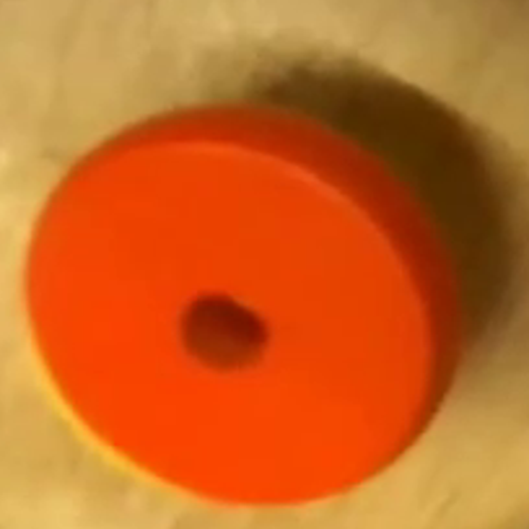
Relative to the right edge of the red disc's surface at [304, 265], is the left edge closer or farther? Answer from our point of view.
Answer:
farther
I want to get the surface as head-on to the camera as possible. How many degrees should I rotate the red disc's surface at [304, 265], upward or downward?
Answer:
turn it 22° up
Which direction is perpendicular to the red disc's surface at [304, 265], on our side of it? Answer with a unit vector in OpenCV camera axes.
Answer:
(-0.33, 0.36, -0.87)
